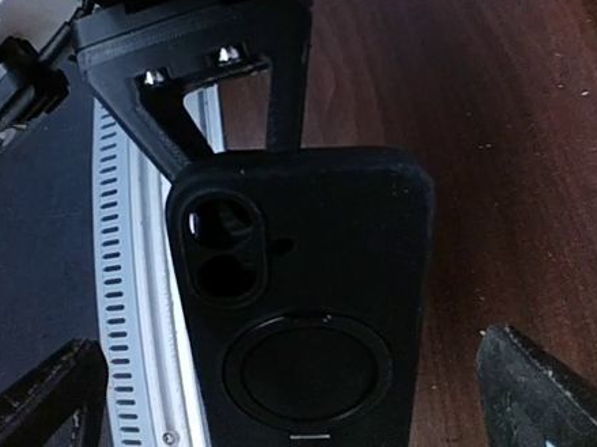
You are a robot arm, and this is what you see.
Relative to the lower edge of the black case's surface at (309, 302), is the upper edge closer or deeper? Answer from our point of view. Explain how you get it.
Normal (right, down, forward): (0.03, 0.44, -0.90)
Result: closer
